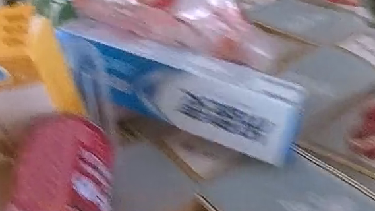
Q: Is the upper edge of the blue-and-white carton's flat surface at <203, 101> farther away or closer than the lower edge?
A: Closer.
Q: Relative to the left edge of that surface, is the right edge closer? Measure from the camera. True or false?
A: True.
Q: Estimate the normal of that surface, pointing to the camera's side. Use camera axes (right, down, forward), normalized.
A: [-0.46, 0.35, -0.82]
